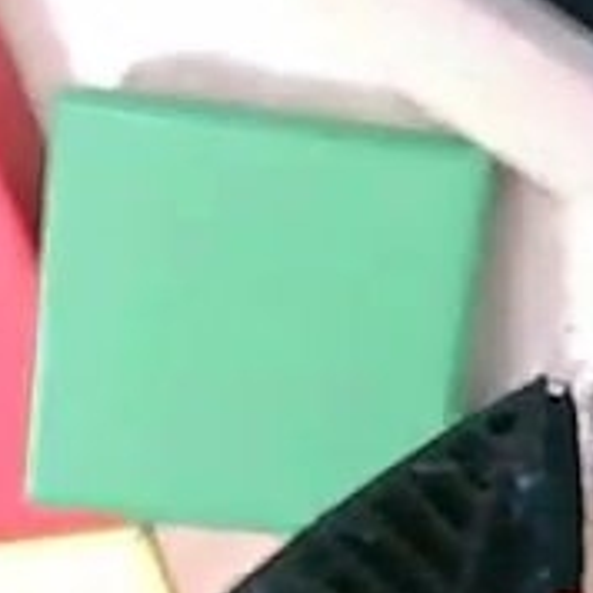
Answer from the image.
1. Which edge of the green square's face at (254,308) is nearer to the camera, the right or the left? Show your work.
Normal (right, down, forward): (-0.28, 0.35, -0.89)
Result: the right edge
